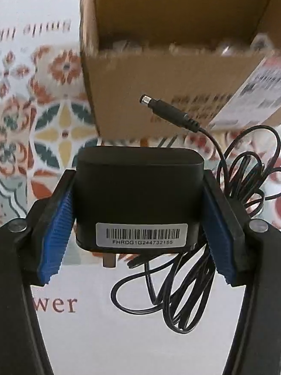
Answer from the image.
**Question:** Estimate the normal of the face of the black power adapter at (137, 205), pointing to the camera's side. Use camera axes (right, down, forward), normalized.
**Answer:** (0.03, 0.18, -0.98)

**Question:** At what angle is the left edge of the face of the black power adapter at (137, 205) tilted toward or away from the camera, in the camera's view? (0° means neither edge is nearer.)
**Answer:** 1 degree toward

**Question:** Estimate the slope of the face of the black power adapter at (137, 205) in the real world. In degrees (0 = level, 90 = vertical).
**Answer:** 22 degrees

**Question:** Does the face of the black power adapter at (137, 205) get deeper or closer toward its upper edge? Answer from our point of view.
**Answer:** closer

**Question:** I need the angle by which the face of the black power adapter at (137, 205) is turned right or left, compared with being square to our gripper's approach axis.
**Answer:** 0 degrees

